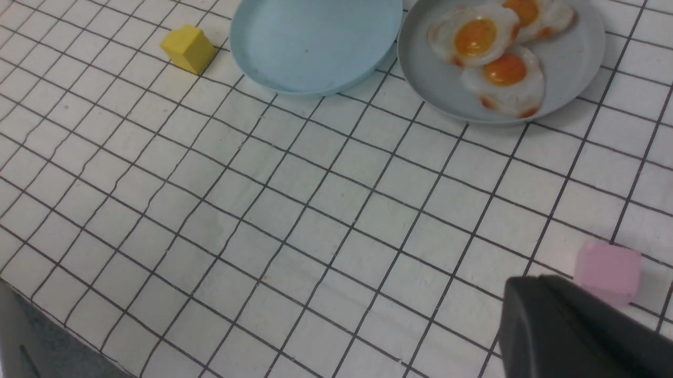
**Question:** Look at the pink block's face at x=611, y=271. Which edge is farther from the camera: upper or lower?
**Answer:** Upper.

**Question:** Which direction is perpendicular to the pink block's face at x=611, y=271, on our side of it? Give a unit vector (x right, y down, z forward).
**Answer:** (-0.23, -0.40, -0.89)

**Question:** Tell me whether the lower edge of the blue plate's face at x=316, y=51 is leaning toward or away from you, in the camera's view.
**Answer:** Toward.

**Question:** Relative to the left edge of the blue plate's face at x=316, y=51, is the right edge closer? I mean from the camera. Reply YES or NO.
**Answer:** YES

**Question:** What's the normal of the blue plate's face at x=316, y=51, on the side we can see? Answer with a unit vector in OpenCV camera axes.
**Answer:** (-0.21, -0.42, -0.88)

